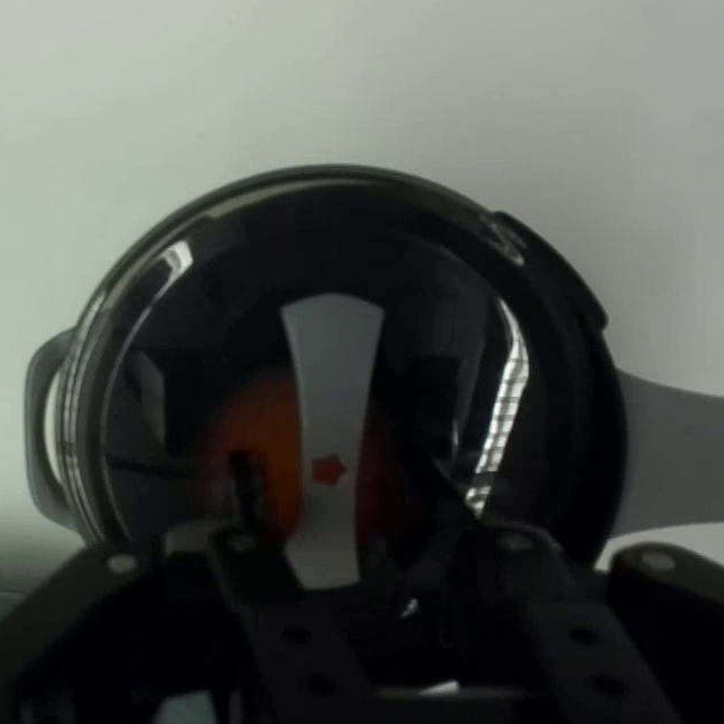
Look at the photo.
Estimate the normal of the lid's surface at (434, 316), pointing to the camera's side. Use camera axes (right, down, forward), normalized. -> (0.10, 0.20, -0.97)
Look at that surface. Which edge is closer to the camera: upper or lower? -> Upper
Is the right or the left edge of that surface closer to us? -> Left
